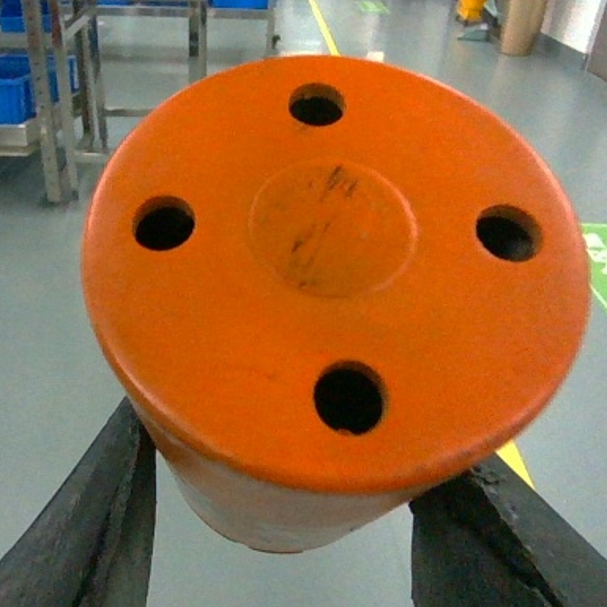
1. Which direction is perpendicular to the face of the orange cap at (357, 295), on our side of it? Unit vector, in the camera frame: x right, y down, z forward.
[0.12, 0.03, -0.99]
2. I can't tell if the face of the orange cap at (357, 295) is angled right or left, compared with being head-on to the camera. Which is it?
Right
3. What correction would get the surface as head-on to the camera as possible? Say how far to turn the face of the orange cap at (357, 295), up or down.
Turn it 1° up
